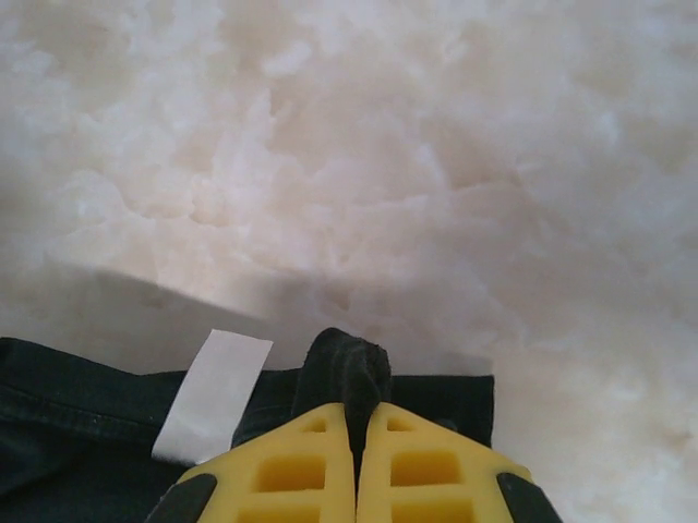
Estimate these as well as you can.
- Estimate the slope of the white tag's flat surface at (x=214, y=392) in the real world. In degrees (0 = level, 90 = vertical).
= 17°
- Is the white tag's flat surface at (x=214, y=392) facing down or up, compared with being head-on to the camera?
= up
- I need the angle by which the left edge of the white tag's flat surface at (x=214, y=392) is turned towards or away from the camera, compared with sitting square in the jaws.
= 2° away
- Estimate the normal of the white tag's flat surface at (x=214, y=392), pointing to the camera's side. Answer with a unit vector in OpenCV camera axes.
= [-0.04, -0.45, -0.89]
